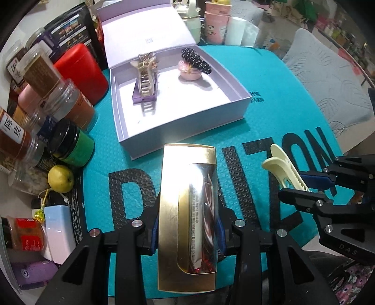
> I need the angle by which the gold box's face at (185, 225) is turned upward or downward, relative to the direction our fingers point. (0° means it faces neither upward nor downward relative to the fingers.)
37° upward
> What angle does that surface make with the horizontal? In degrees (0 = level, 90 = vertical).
7°
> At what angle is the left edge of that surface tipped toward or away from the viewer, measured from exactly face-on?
6° toward the viewer
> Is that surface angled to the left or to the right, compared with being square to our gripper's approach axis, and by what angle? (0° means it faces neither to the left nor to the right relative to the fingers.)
7° to the right
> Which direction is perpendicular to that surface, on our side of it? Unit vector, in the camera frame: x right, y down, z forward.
(0.12, -0.41, -0.91)
